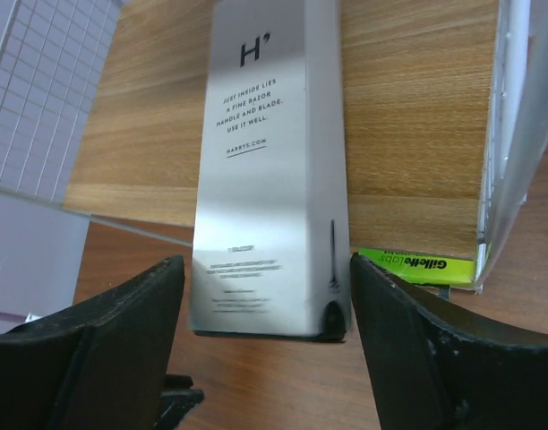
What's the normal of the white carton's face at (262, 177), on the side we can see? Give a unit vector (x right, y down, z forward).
x=-0.51, y=-0.22, z=-0.83
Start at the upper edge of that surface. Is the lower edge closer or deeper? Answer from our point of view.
closer
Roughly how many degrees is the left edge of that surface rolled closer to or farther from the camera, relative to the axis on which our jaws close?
31 degrees farther
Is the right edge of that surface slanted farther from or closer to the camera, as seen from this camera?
closer
